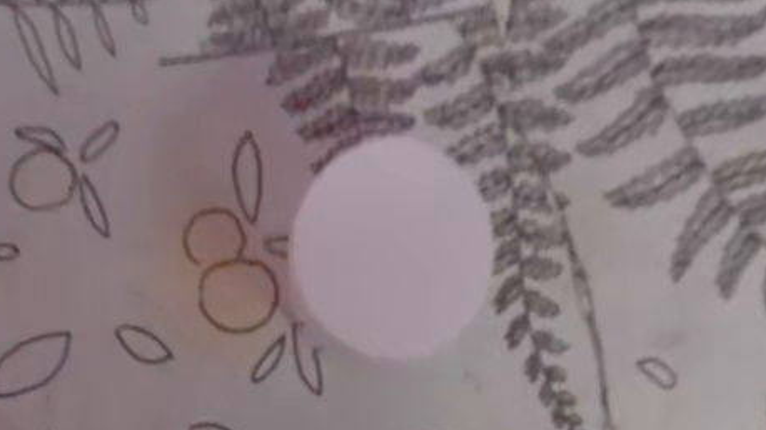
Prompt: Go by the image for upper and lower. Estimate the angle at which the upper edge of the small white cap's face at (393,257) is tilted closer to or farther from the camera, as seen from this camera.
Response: 0 degrees.

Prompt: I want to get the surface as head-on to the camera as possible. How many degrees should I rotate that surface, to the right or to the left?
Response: Turn it left by 10 degrees.

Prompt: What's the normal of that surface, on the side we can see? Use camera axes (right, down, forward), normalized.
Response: x=0.16, y=-0.04, z=-0.99

